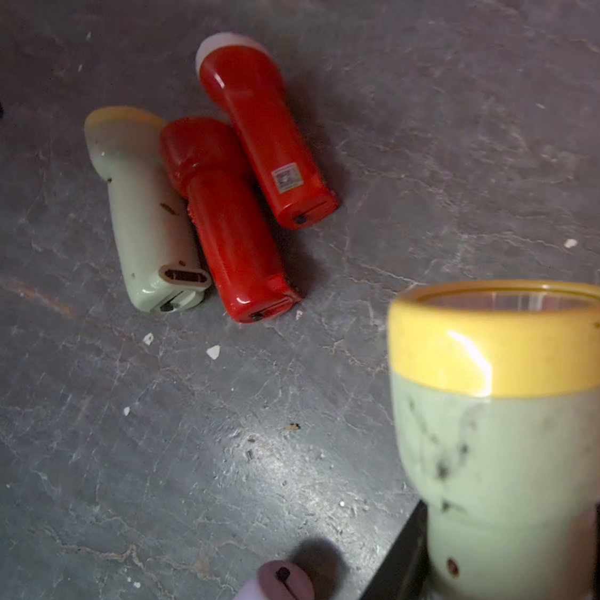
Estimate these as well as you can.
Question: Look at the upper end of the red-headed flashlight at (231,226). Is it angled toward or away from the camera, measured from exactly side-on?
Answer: away from the camera

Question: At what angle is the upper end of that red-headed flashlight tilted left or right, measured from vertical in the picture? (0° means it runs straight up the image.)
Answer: 21° left

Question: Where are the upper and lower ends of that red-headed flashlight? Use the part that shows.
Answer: (190,117) and (265,318)

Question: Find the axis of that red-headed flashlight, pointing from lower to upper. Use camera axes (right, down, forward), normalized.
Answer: [-0.32, -0.87, 0.38]

